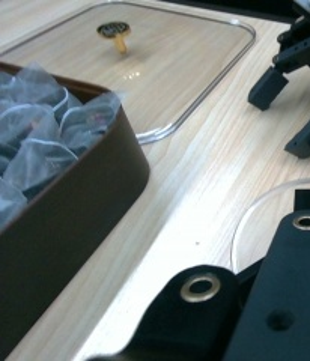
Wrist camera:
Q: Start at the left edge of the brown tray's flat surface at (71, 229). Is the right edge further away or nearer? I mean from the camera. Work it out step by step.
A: Normal (right, down, forward): [0.80, 0.25, -0.55]
Result: further away
